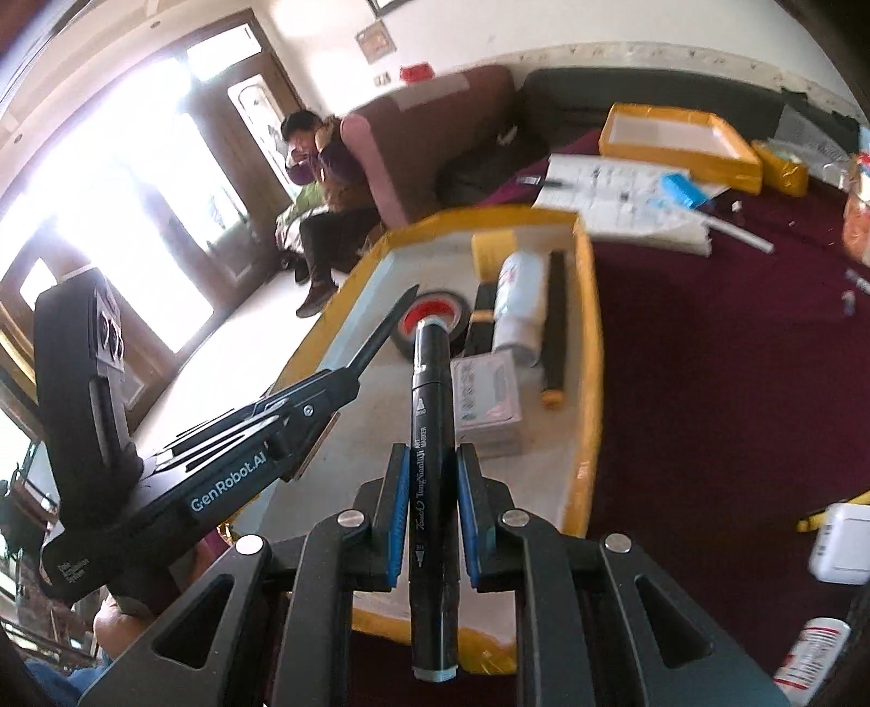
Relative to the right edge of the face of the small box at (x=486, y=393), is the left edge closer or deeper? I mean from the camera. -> Deeper
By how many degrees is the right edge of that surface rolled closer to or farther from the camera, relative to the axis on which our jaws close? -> 18° closer
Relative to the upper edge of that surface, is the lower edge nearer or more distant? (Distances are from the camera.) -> Nearer
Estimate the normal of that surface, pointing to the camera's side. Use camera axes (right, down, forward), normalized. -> (-0.31, -0.64, -0.71)
